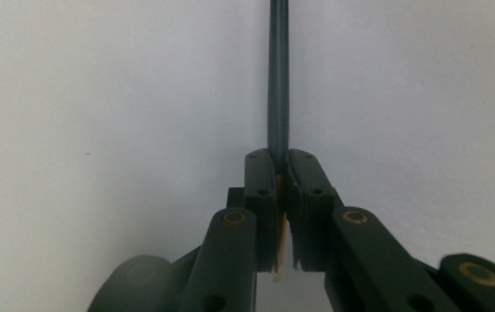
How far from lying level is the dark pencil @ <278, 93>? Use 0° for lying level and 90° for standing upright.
0°

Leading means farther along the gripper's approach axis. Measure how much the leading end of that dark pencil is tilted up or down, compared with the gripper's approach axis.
Up by 74°

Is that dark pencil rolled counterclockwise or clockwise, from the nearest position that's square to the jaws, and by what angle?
0°

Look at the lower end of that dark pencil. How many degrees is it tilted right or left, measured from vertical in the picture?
Left by 1°

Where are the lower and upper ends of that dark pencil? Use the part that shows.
<277, 176> and <279, 0>

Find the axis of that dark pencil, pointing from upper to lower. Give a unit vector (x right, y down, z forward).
x=-0.01, y=1.00, z=0.04

